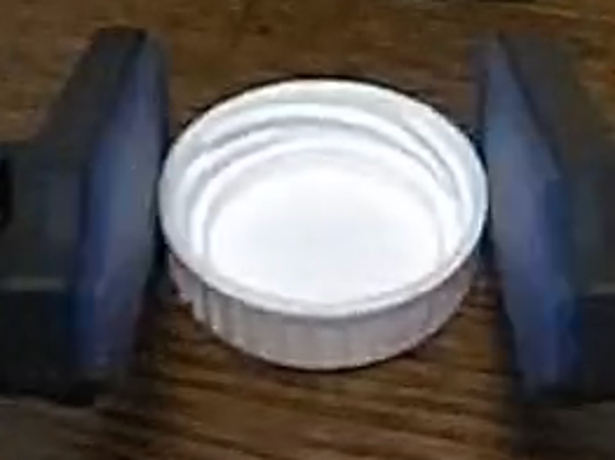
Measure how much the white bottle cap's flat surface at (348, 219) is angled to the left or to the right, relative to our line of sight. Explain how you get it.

Normal (right, down, forward): (-0.01, -0.55, -0.84)
Result: 0 deg

